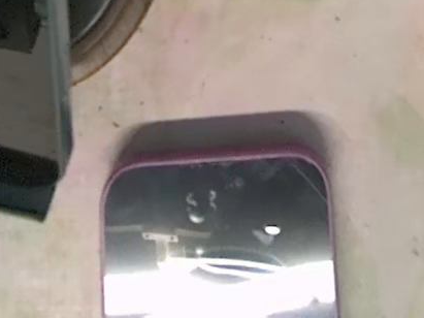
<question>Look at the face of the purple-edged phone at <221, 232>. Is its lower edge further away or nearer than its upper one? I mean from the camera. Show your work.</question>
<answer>Normal (right, down, forward): x=-0.04, y=0.40, z=-0.92
Result: further away</answer>
